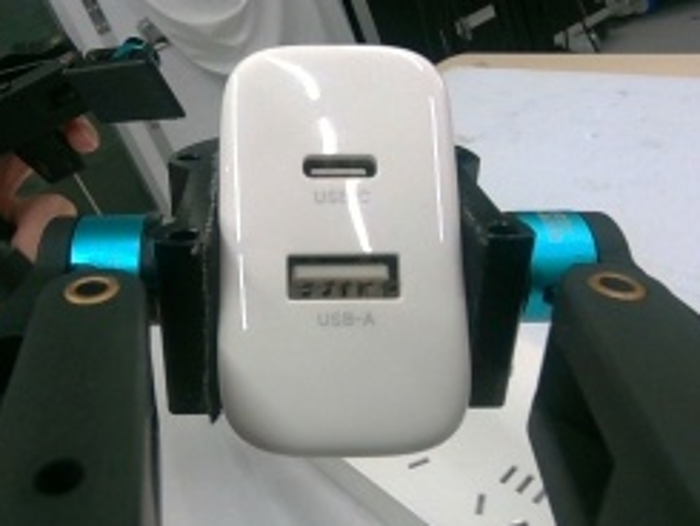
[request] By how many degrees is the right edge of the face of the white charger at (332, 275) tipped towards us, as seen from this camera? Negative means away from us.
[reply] -2
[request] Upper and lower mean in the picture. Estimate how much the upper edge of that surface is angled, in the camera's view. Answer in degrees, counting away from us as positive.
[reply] 4
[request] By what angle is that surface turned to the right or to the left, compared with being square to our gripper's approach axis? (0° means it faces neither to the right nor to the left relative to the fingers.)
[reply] 5° left
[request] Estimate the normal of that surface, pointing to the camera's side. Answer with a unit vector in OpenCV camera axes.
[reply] [0.05, -0.10, -0.99]
